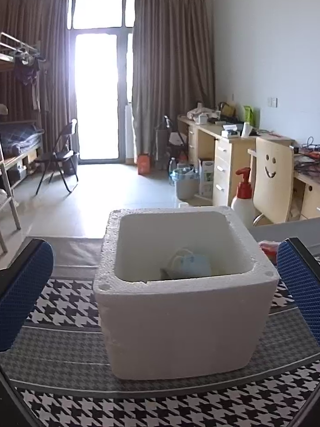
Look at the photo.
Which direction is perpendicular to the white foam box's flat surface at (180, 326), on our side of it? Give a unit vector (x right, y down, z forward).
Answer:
[0.03, 0.43, -0.90]
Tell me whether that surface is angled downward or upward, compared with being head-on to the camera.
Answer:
downward
